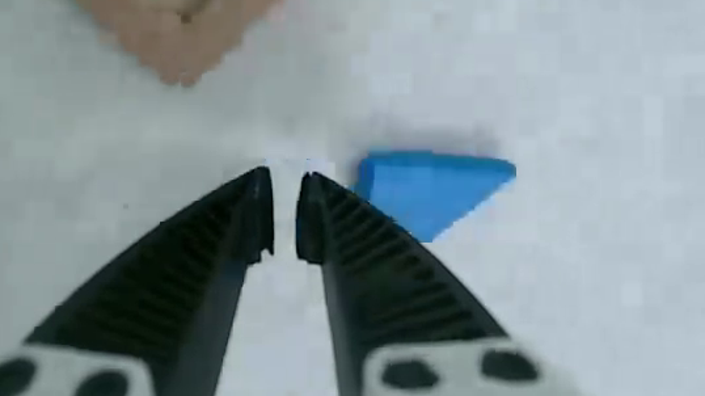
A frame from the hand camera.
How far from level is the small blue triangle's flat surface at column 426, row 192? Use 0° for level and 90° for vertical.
5 degrees
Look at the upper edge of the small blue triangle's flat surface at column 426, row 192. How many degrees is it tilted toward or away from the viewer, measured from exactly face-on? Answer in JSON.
{"direction": "toward", "degrees": 30}
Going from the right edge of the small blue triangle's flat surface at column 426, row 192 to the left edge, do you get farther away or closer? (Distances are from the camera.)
closer
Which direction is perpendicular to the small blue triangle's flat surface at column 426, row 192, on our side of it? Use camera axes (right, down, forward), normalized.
x=0.14, y=0.49, z=-0.86
